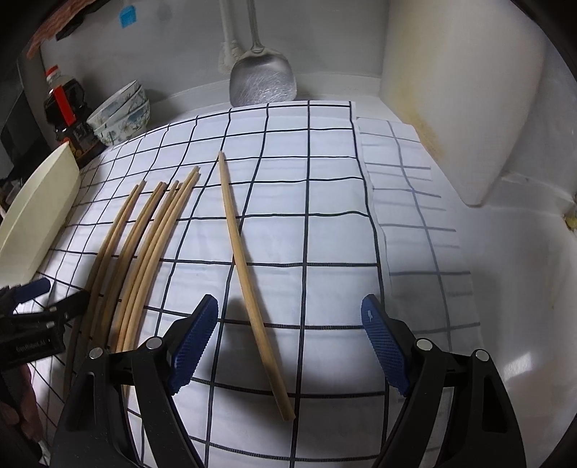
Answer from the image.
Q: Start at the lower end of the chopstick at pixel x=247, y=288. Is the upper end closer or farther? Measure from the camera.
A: Farther.
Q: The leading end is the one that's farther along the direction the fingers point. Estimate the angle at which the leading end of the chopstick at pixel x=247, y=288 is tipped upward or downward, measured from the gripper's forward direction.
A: 41° up.
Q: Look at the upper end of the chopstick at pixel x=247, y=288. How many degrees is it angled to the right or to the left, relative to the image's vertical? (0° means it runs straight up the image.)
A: 15° left.
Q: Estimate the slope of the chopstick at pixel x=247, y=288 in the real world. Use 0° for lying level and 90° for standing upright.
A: 0°.
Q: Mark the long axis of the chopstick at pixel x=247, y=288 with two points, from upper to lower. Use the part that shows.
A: x=219, y=151 and x=289, y=420
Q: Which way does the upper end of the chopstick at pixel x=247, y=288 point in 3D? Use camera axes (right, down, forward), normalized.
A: (-0.31, -0.76, 0.57)
